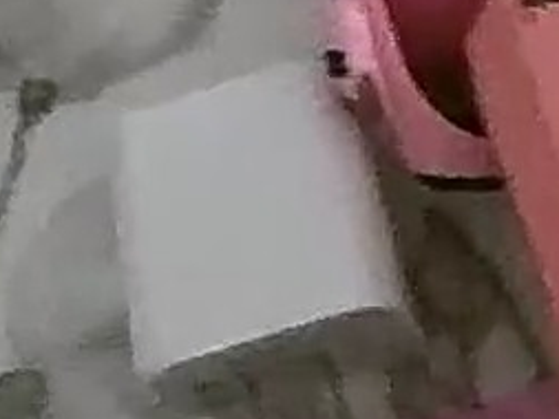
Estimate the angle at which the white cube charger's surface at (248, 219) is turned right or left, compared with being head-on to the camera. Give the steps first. Normal (right, down, forward): x=-0.29, y=-0.40, z=-0.87
Result: left by 20 degrees
